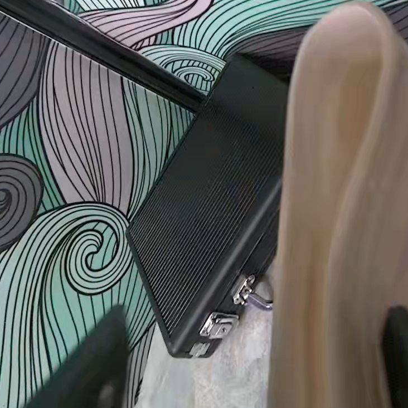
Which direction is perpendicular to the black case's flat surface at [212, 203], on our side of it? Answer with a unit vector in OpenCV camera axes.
(-0.75, -0.25, -0.62)
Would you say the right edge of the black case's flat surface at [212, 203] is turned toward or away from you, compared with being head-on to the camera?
Toward
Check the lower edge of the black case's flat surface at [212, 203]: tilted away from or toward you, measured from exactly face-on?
Toward
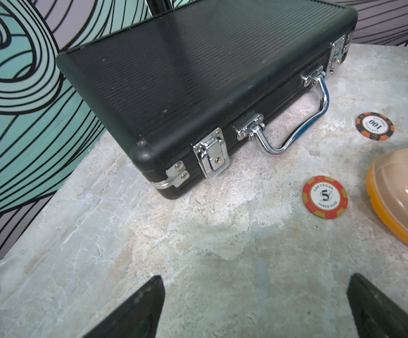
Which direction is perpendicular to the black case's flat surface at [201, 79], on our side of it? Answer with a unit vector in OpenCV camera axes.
(-0.27, -0.55, -0.79)
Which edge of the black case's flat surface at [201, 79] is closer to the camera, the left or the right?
Right
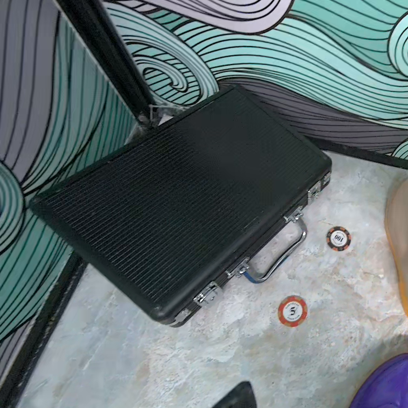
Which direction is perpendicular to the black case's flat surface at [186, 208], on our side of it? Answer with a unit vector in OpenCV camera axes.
(-0.26, -0.49, -0.83)
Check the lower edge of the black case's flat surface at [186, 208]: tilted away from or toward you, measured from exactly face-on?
Toward
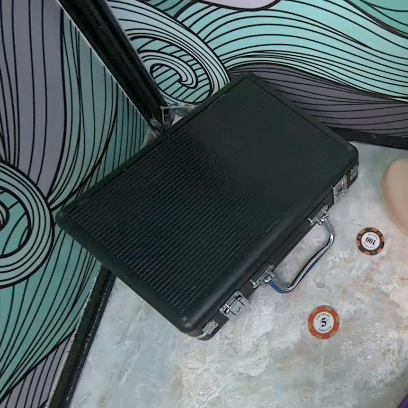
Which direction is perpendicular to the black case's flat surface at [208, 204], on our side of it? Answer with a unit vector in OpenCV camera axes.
(-0.34, -0.50, -0.79)
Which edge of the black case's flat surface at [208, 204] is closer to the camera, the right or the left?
Right
